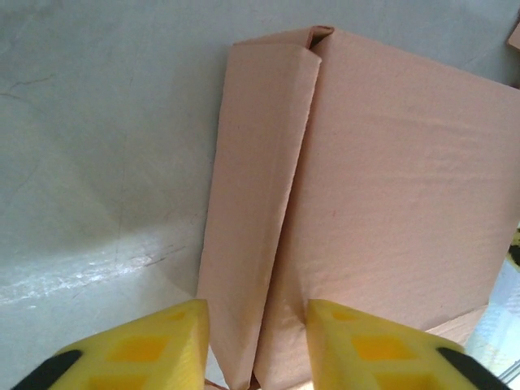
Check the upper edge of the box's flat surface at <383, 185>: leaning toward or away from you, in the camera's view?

Toward me

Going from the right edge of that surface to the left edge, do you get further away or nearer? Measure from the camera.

Nearer

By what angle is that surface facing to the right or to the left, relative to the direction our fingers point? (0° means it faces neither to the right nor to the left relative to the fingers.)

To the right by 30°

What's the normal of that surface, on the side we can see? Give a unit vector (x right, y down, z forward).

[0.52, 0.31, -0.80]

